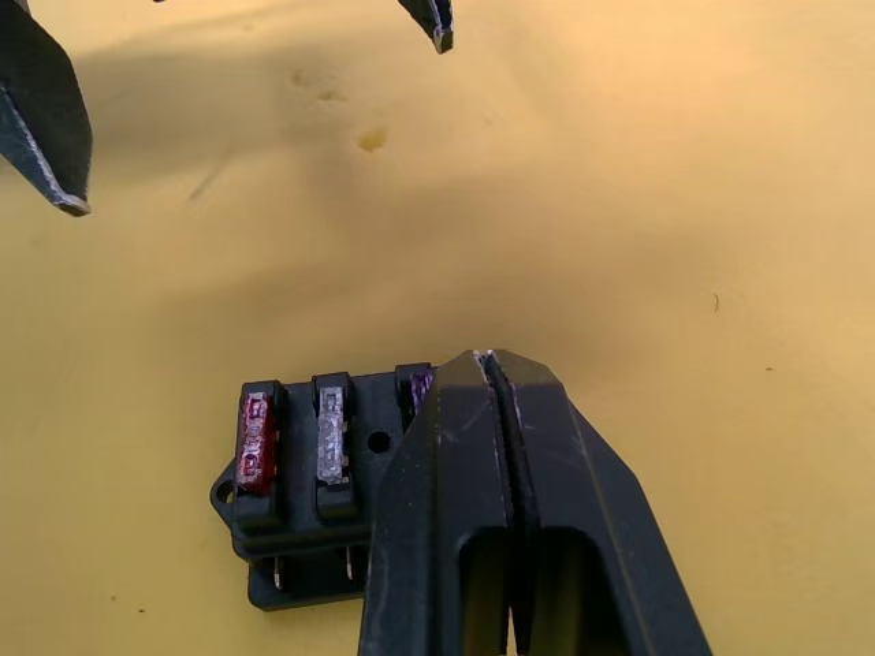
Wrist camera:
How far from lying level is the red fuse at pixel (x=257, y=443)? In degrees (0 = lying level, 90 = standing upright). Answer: 7 deg
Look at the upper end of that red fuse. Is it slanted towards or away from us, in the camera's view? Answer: away
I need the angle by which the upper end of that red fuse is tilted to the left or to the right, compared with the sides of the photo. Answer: right by 2 deg
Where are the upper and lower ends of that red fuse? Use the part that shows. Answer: (x=259, y=392) and (x=255, y=495)
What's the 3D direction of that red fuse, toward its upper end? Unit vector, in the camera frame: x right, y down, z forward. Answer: x=-0.17, y=-0.77, z=0.62
